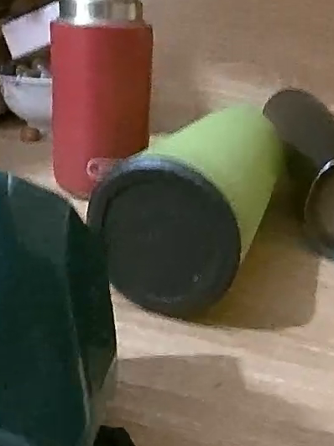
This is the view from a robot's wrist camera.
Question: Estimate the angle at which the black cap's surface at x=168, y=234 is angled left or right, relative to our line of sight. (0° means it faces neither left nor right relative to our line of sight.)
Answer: Left by 18 degrees

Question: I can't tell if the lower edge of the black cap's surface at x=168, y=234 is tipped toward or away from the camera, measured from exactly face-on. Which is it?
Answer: Away

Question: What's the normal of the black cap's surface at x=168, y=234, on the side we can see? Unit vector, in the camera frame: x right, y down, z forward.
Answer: (-0.29, 0.33, -0.90)

